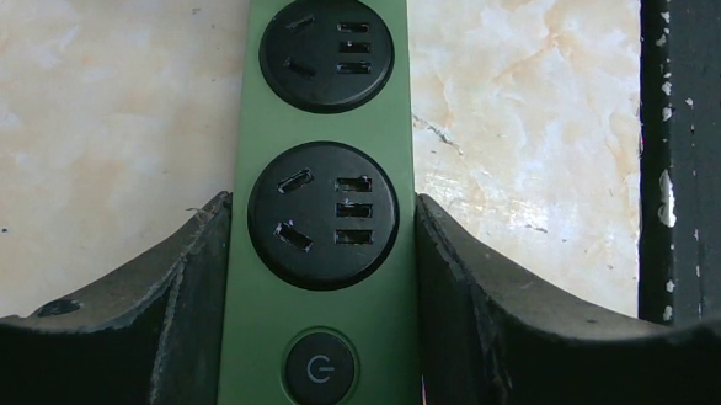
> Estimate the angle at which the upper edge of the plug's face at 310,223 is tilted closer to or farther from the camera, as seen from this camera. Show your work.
Normal (right, down, forward): (0.07, -0.30, -0.95)
Result: farther by 15°
